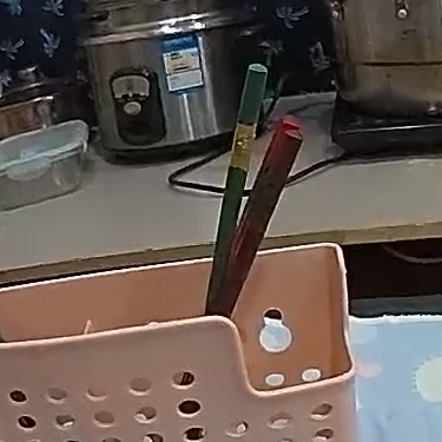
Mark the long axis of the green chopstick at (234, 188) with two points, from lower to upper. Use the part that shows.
(210, 313) and (259, 64)

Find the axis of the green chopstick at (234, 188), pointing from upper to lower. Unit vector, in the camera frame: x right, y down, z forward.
(-0.16, 0.88, 0.45)

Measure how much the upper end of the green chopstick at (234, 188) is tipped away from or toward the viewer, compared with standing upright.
6 degrees toward the viewer

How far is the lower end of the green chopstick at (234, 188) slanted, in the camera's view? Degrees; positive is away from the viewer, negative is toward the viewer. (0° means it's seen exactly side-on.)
25

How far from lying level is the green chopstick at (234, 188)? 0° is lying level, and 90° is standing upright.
71 degrees

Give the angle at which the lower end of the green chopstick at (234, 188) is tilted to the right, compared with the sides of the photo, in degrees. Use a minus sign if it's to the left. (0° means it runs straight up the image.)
-11

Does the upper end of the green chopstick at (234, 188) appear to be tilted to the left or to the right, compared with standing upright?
to the right

